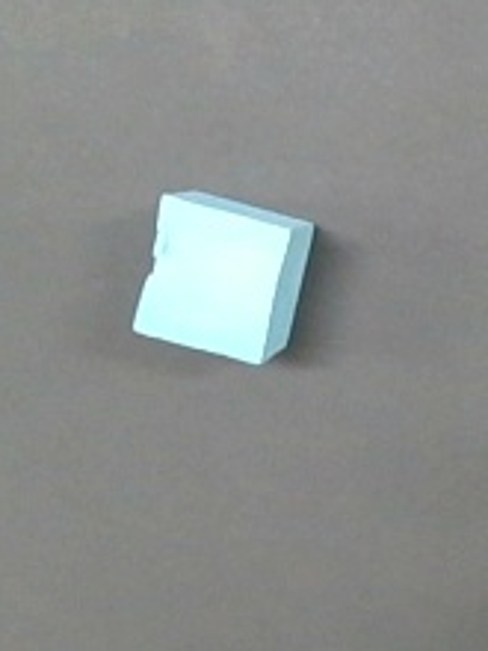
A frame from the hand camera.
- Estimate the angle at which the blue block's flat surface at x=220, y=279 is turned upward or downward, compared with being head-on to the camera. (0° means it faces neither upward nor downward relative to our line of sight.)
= down by 5 deg
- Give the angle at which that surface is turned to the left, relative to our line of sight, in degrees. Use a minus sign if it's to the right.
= 14
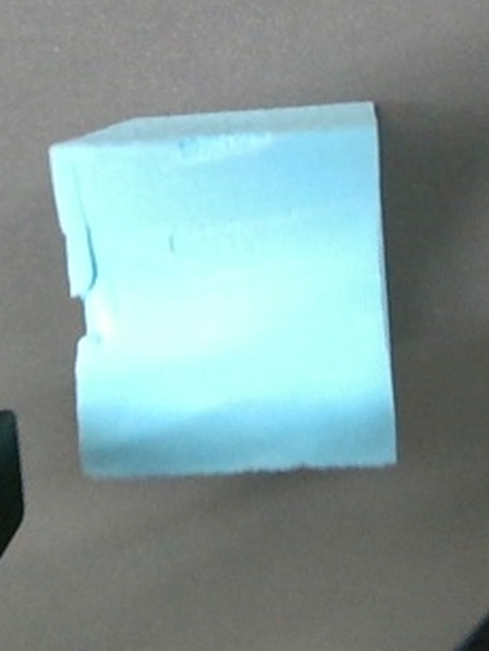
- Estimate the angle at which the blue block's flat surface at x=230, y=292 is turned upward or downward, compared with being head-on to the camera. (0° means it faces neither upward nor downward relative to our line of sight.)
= down by 13 deg
